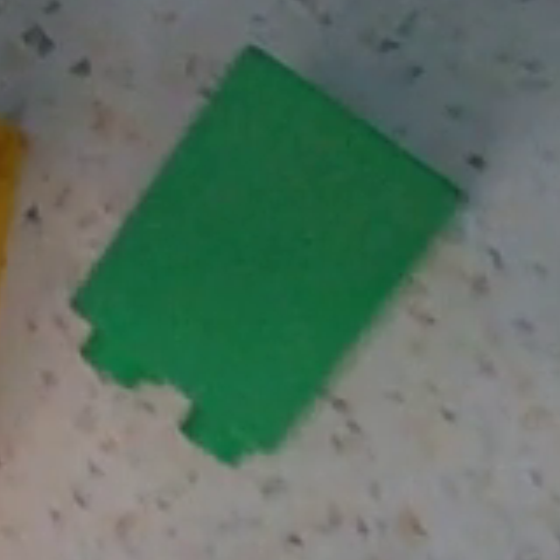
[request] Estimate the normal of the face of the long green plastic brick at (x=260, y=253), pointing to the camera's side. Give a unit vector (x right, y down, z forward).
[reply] (-0.11, -0.03, -0.99)
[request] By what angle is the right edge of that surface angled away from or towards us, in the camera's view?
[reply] towards by 7 degrees
